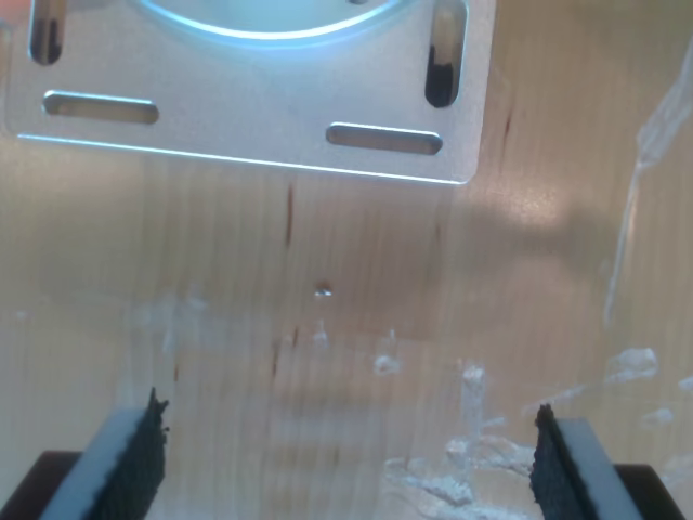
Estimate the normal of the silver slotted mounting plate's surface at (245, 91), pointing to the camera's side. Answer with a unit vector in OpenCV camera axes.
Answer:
x=-0.05, y=0.09, z=-0.99
